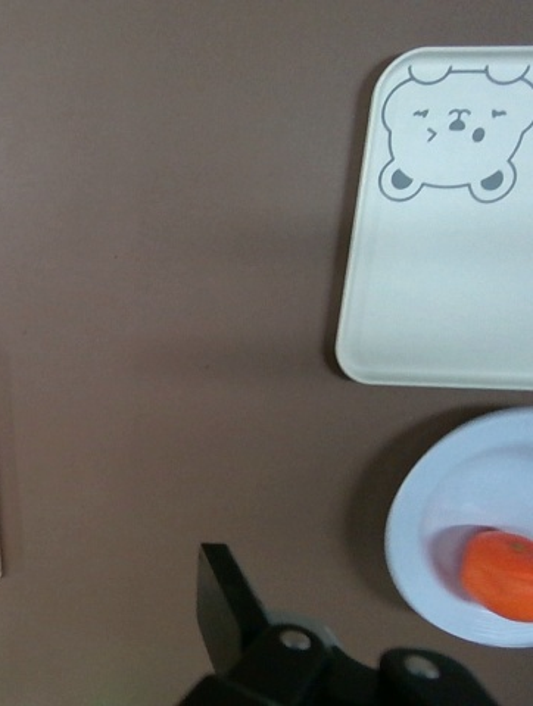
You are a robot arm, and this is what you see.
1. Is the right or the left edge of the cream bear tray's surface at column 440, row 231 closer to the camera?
The left edge.
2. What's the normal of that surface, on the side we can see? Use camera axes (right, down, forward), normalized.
[0.24, 0.26, -0.94]
